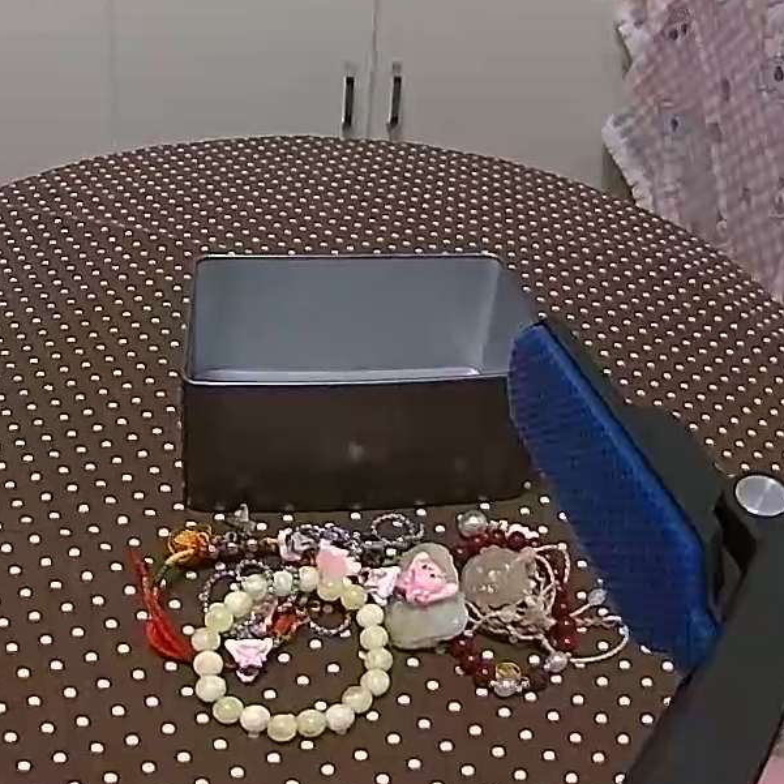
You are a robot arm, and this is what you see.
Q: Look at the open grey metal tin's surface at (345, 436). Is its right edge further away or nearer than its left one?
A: Further away.
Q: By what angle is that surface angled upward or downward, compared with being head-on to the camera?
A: 43 degrees downward.
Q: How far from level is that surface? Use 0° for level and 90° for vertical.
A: 89 degrees.
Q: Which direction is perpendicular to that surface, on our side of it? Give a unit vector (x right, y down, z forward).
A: (0.18, 0.63, -0.75)
